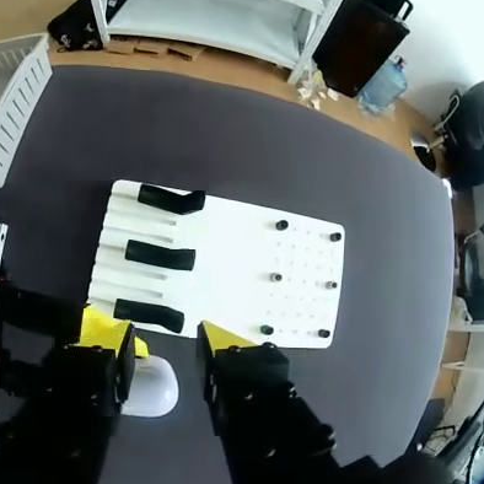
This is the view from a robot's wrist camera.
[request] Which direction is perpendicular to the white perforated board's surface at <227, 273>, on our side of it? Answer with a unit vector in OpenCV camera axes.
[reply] (0.28, -0.15, -0.95)
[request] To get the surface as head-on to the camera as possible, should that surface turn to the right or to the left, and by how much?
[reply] Turn it 13 degrees left.
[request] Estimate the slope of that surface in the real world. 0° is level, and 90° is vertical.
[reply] 0 degrees.
